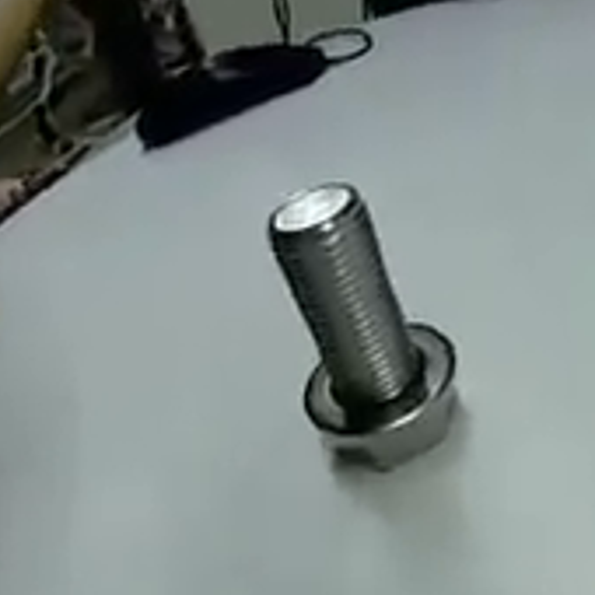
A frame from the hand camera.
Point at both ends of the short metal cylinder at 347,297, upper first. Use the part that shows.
305,190 and 390,406

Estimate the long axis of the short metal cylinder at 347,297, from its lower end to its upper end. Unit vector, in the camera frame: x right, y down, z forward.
[-0.37, -0.77, -0.52]

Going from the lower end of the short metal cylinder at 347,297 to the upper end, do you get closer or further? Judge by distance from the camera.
closer

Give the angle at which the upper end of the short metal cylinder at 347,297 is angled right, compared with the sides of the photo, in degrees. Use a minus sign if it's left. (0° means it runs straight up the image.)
-21

